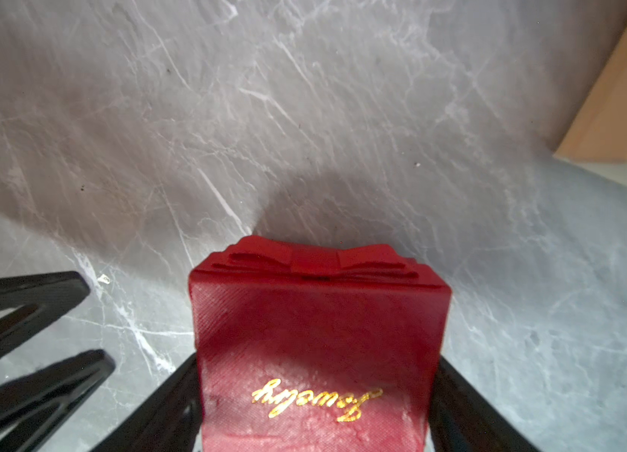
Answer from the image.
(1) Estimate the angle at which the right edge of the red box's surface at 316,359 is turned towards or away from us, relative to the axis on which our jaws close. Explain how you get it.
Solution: Normal (right, down, forward): [-0.02, 0.22, -0.98]
Line between the fingertips: [1.00, 0.01, -0.01]
Result: 1 deg towards
